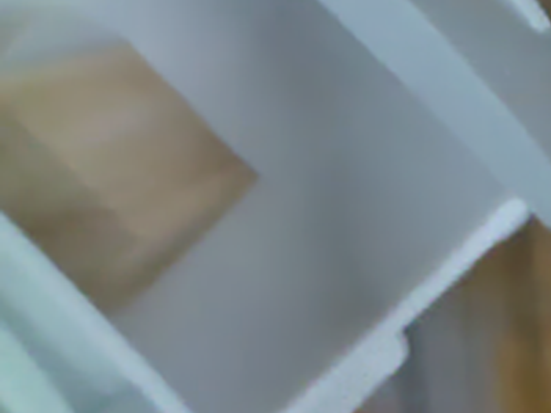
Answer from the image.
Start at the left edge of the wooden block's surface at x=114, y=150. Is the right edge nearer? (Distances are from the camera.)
No.
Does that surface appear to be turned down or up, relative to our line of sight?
Up.
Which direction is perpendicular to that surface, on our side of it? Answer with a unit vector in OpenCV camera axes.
[0.57, -0.60, -0.56]
